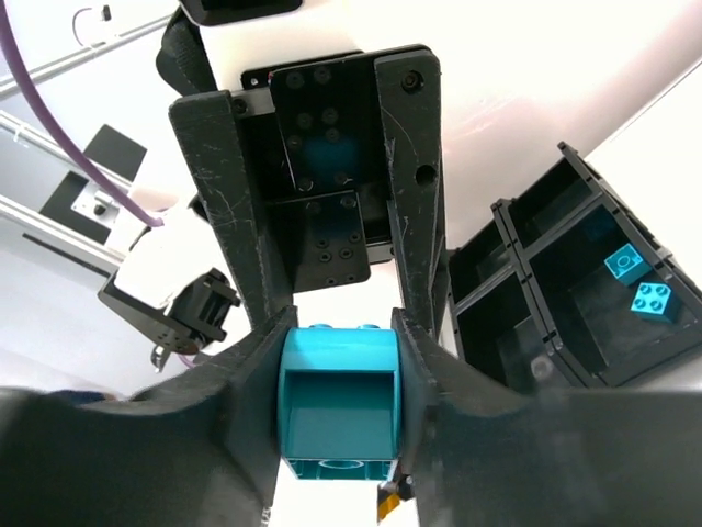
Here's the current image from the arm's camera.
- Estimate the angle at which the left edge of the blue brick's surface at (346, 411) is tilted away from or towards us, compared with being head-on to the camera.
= Away from us by 4 deg
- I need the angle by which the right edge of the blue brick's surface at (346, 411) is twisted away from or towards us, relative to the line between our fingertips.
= Towards us by 2 deg
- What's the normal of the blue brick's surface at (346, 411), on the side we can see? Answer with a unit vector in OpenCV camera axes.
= (-0.06, -0.36, -0.93)
